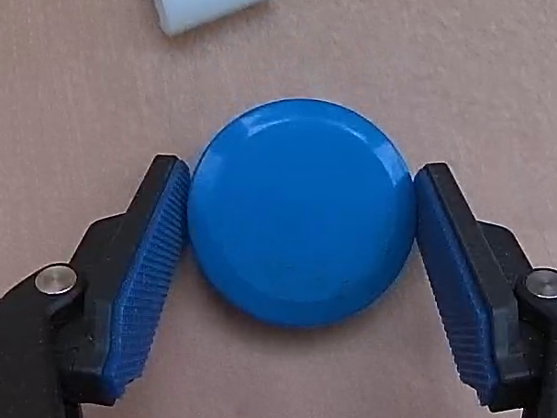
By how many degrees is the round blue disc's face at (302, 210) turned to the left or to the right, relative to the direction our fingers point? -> 7 degrees to the right
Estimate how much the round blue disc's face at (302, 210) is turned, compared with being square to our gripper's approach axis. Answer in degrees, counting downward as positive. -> -36
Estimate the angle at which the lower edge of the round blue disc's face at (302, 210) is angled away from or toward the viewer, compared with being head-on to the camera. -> 2 degrees toward the viewer
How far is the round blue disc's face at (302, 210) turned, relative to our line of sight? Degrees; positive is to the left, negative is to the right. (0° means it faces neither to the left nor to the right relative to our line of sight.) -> -7
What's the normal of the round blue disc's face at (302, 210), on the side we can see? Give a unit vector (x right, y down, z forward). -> (0.07, -0.04, -1.00)
